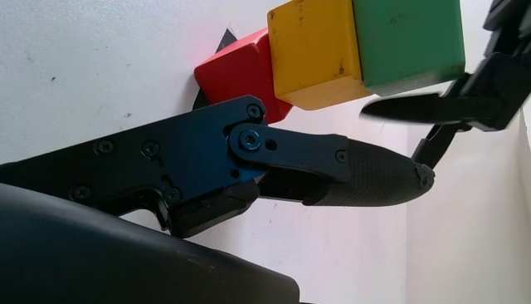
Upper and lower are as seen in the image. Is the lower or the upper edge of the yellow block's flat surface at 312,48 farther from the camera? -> Upper
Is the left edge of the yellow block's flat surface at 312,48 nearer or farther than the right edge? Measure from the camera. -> Farther
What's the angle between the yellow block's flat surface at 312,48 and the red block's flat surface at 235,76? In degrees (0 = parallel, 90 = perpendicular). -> 35 deg
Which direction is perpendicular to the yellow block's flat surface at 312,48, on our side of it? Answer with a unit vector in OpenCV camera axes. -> [-0.49, -0.10, -0.86]
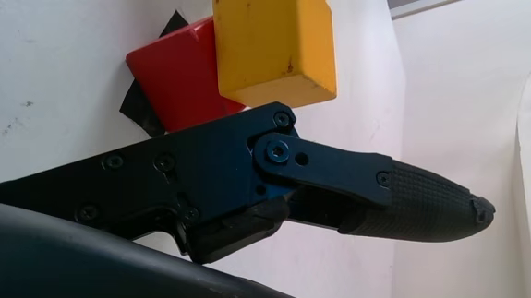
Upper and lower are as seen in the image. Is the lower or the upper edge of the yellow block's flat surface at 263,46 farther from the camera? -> Upper
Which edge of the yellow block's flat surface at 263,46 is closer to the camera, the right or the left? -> Right
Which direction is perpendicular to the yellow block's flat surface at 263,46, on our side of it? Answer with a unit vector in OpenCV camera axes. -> [-0.47, -0.14, -0.87]
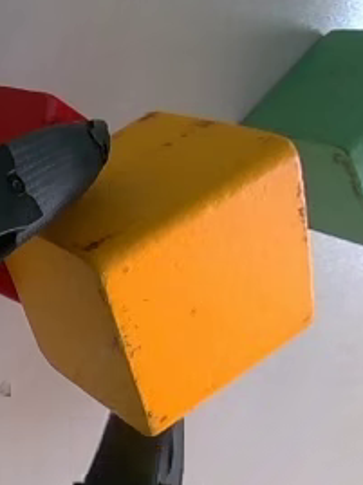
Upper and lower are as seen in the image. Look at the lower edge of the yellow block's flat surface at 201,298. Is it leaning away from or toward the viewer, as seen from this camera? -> Away
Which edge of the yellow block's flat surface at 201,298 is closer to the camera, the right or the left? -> Left
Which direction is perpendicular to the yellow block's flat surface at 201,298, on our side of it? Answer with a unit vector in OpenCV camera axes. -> [0.64, 0.23, -0.73]
